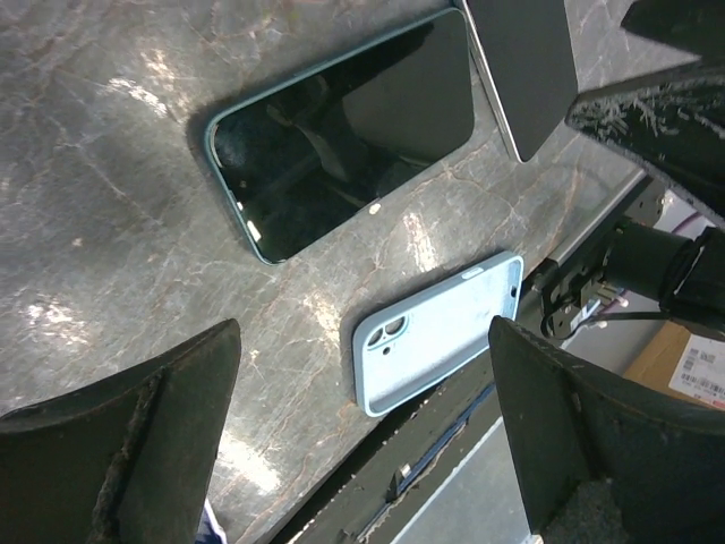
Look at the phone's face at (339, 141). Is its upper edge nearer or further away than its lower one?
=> Nearer
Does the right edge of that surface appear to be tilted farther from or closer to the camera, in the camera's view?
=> Farther from the camera
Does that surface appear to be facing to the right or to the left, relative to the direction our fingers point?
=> To the right
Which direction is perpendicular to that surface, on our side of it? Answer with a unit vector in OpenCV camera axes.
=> [0.61, 0.36, -0.70]
